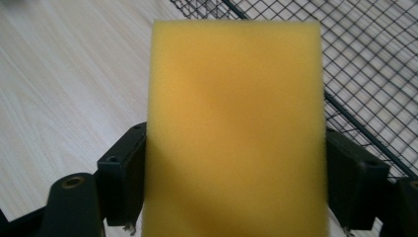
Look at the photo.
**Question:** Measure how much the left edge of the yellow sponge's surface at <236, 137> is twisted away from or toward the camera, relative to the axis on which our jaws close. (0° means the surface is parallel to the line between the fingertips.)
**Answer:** away by 1 deg

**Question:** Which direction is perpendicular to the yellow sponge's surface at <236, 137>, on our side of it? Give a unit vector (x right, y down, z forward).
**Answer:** x=0.00, y=-0.09, z=-1.00

